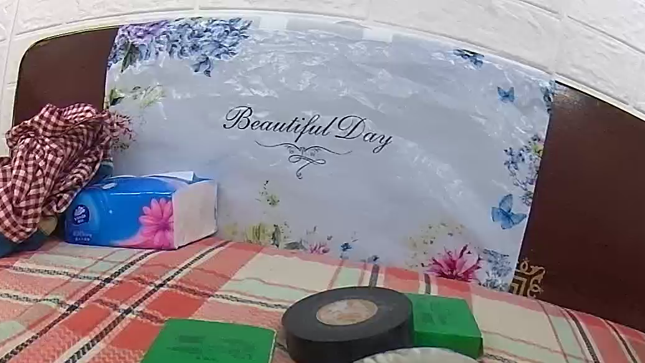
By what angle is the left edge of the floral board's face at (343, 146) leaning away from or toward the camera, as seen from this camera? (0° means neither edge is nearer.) Away by 5 degrees.
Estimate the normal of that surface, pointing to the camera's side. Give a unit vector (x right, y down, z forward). (-0.14, 0.04, -0.99)
